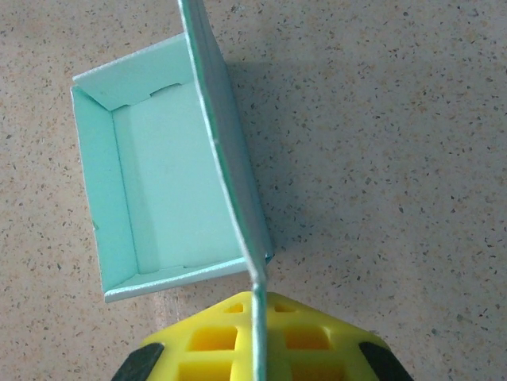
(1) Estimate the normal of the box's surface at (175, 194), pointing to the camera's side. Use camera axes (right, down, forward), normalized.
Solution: x=-0.18, y=-0.11, z=-0.98
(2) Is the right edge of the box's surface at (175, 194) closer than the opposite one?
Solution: Yes
